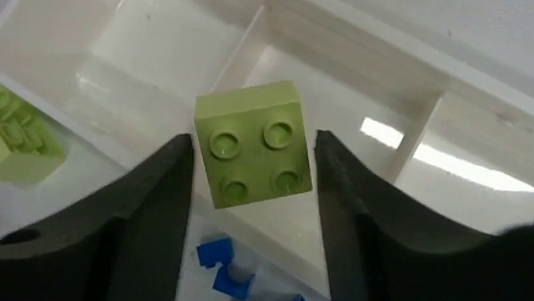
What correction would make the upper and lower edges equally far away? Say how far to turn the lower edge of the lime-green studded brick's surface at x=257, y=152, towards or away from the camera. turn it 26 degrees towards the camera
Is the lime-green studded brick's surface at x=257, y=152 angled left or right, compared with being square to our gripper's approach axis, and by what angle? 6 degrees right
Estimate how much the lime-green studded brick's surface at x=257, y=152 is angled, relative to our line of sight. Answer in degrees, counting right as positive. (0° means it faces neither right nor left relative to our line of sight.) 4
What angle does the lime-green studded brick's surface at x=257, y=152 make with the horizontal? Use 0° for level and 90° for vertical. 32 degrees
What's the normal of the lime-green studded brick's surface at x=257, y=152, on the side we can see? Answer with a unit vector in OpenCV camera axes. [0.08, 0.43, -0.90]
